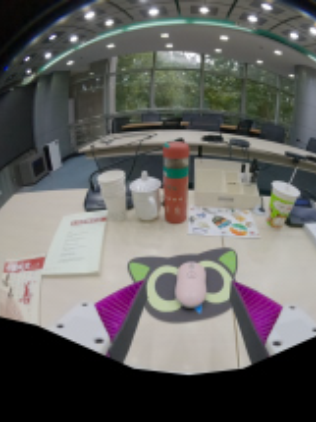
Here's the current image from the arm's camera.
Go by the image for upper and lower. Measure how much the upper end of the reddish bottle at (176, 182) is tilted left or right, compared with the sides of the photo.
right by 1°
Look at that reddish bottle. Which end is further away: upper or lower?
the lower end
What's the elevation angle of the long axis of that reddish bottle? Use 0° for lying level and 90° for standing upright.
86°
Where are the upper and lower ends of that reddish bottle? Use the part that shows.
(176, 142) and (175, 222)
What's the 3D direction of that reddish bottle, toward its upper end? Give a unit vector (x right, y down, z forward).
(-0.05, -0.86, -0.50)
